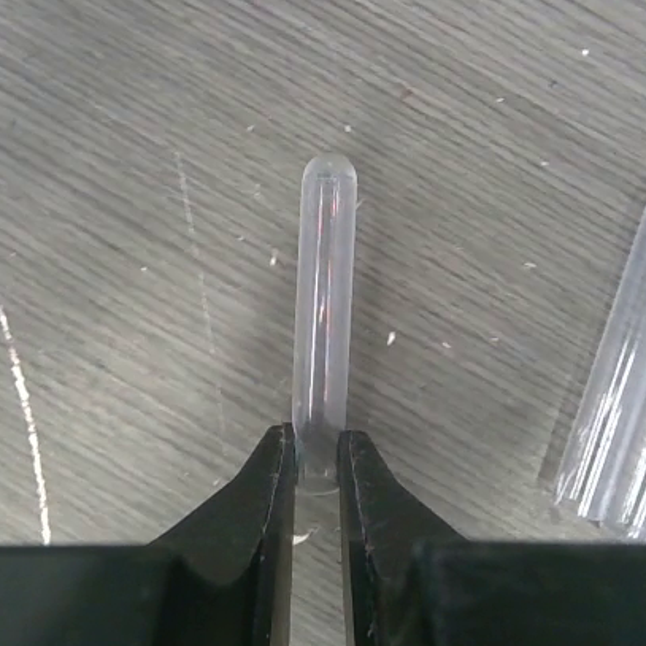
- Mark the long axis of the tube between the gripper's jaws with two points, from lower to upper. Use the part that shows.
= (319, 477) and (328, 154)
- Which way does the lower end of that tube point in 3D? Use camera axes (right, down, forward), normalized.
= (-0.03, 1.00, 0.03)
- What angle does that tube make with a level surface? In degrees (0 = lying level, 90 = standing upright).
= 0 degrees
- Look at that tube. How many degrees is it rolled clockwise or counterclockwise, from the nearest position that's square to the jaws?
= CW by 3 degrees
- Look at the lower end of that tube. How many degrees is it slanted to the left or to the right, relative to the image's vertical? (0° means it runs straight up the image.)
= Left by 2 degrees
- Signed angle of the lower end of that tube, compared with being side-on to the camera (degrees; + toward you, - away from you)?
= -2
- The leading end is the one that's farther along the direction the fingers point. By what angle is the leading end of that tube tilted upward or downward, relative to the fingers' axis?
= Up by 46 degrees
